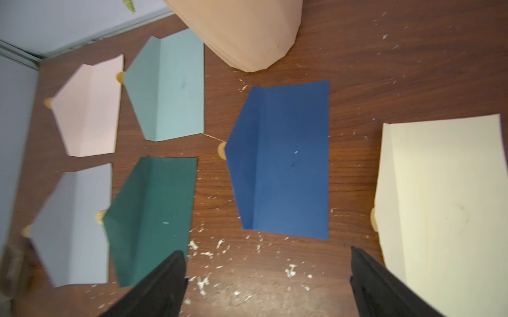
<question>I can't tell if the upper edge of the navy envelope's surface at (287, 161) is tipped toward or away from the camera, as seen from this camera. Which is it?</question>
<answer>Away.</answer>
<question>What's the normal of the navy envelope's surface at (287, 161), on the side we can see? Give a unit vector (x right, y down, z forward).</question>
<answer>[-0.28, -0.23, -0.93]</answer>
